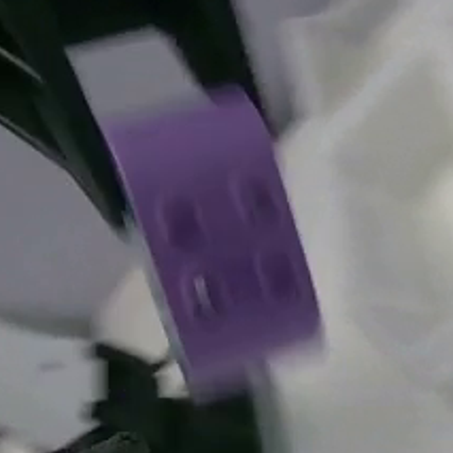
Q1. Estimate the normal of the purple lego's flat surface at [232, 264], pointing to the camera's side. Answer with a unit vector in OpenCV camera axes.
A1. x=0.12, y=0.06, z=-0.99

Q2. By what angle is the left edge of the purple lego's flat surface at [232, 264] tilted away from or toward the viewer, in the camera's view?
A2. 7° toward

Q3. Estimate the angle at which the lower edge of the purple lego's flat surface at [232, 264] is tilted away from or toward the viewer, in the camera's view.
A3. 6° away

